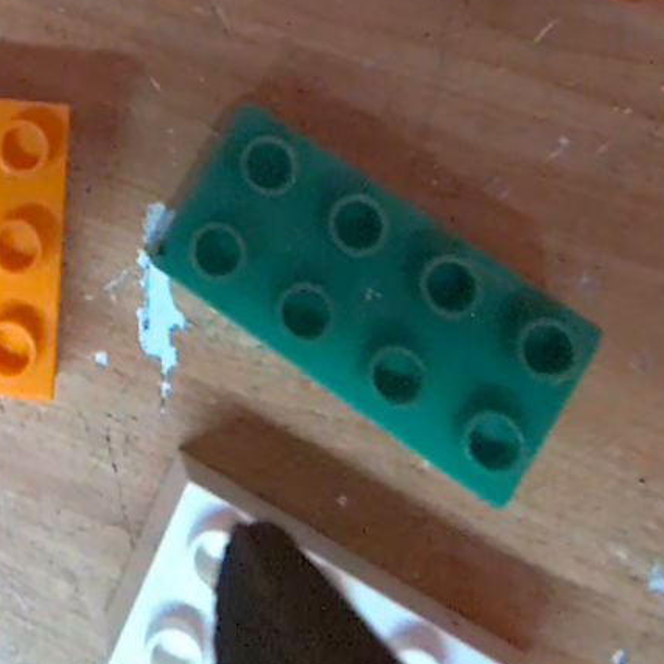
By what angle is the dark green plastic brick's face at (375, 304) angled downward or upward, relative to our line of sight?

downward by 6°

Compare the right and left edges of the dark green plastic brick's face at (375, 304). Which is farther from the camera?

the right edge

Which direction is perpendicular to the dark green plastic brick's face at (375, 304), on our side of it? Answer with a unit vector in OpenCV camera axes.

[0.24, 0.12, -0.96]

